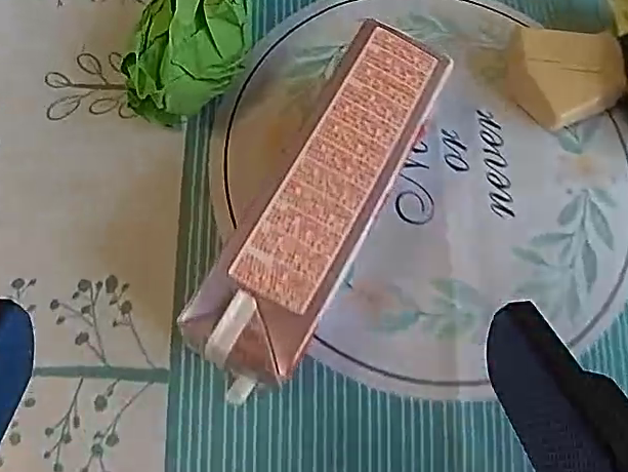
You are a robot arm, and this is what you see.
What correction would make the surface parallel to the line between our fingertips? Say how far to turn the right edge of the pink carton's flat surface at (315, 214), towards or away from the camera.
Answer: turn it 3° towards the camera
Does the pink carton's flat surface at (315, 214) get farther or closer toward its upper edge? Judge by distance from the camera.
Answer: farther
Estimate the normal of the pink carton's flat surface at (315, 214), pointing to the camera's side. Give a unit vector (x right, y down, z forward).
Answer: (0.14, -0.30, -0.94)
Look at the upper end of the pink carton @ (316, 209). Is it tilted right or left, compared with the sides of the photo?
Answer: right
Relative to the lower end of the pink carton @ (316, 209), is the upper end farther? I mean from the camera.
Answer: yes
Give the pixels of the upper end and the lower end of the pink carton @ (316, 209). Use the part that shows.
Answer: (411, 36) and (216, 379)
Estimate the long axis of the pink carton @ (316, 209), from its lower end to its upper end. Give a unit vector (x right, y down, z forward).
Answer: (0.46, -0.82, 0.33)
